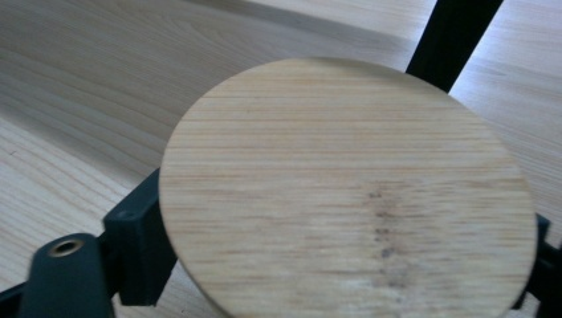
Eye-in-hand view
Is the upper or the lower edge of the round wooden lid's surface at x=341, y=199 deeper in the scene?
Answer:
Upper.
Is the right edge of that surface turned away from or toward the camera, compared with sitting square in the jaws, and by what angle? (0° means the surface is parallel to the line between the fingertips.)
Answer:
1° away.
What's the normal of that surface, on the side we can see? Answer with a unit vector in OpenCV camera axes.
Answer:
x=0.03, y=-0.63, z=-0.78
